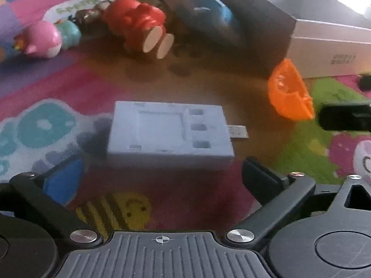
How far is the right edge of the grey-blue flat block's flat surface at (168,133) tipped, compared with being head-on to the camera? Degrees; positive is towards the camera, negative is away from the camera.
-8
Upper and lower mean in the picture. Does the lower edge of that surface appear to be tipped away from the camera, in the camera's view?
no
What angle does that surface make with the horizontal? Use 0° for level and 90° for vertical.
1 degree
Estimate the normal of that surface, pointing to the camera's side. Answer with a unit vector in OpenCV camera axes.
x=0.15, y=-0.66, z=-0.74
